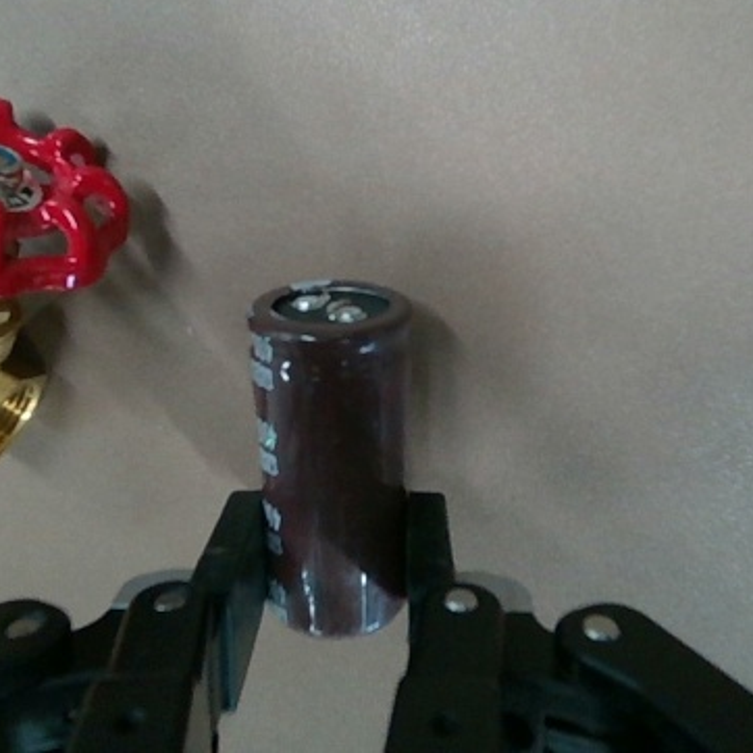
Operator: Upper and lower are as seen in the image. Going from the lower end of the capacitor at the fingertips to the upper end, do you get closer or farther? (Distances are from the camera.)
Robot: closer
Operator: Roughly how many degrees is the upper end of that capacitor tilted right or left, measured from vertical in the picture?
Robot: left by 3 degrees
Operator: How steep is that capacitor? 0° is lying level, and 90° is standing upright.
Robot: 0 degrees
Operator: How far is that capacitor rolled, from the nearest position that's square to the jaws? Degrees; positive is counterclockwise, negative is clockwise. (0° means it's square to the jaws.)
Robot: 0
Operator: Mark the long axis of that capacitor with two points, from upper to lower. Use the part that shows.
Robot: (324, 281) and (339, 636)
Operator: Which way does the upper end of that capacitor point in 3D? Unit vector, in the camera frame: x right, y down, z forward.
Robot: (-0.03, -0.95, -0.32)
